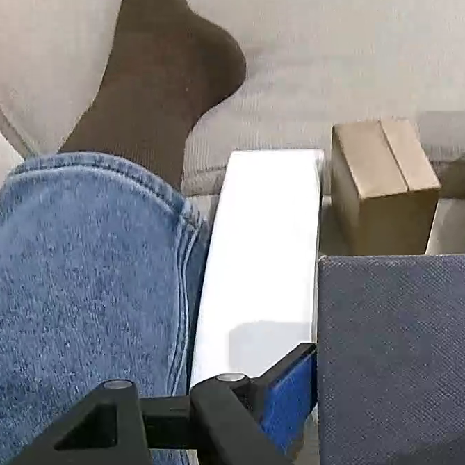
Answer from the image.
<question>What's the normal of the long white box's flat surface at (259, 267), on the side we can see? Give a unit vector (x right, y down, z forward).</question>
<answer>x=-0.18, y=-0.55, z=-0.82</answer>
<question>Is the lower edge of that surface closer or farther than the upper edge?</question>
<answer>closer</answer>
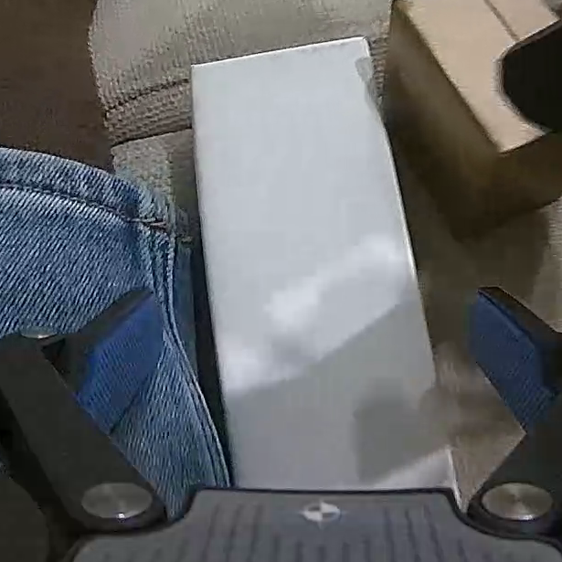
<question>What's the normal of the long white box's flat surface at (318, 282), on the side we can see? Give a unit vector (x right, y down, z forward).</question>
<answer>x=-0.08, y=-0.21, z=-0.97</answer>
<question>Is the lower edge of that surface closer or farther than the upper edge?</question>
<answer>closer</answer>
